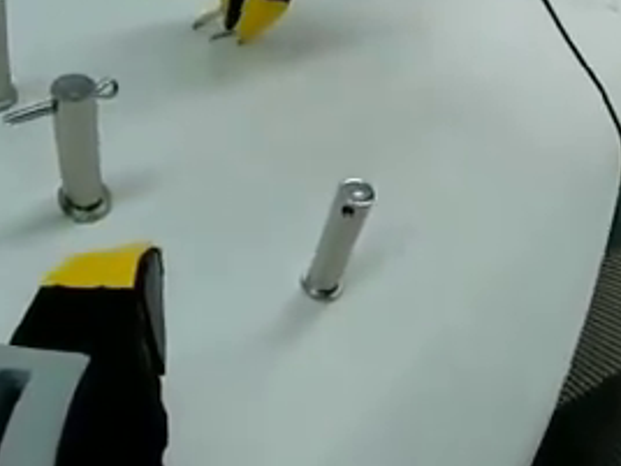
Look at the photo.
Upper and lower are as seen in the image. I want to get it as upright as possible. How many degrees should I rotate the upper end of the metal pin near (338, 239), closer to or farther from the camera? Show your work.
Ends: upper (360, 179); lower (315, 298)
Axis, lower to upper (right, down, forward): x=0.21, y=-0.64, z=-0.74
Up: x=0.22, y=-0.64, z=-0.74
Result: 0°
